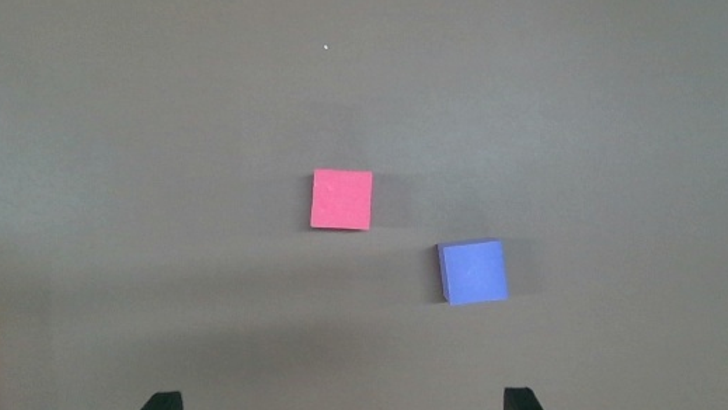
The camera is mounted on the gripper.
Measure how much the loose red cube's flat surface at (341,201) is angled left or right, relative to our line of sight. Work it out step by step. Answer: Normal (right, down, forward): x=-0.02, y=-0.01, z=-1.00
Result: Left by 4 degrees.
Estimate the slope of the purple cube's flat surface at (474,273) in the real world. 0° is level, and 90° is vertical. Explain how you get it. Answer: Normal (right, down, forward): x=-0.05, y=0.00, z=-1.00
Up: x=-0.03, y=0.00, z=-1.00
Result: 2 degrees.
